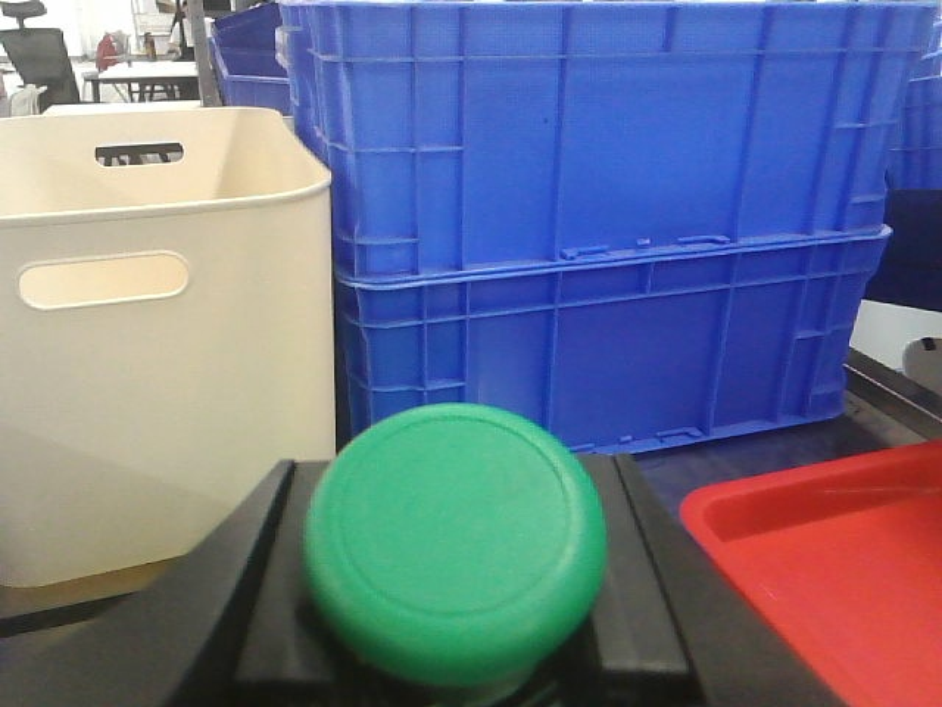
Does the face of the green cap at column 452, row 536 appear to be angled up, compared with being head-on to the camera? yes
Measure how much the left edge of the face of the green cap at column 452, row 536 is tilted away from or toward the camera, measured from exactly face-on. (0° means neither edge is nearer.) 2 degrees away
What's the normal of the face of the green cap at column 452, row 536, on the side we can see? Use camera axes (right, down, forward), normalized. x=-0.01, y=-0.74, z=-0.67
